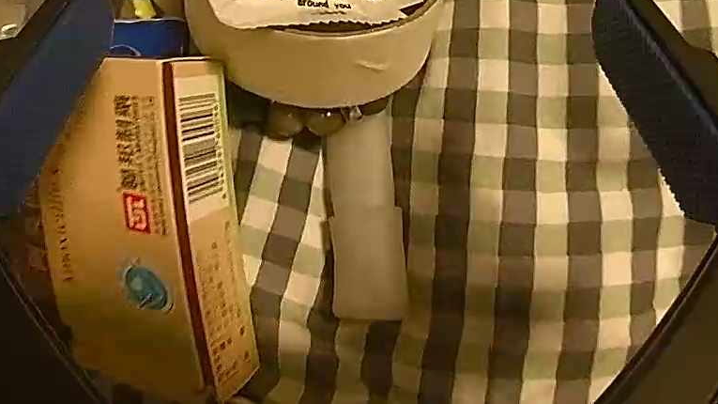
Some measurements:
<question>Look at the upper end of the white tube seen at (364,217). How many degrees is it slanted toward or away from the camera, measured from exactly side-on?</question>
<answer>away from the camera by 5°</answer>
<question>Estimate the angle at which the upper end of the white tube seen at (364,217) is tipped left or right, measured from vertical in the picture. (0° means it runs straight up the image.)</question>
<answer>left by 7°</answer>
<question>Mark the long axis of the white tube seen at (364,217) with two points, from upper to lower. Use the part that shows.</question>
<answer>(350,111) and (378,321)</answer>
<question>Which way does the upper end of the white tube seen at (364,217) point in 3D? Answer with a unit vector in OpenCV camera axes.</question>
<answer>[-0.12, -0.99, 0.11]</answer>
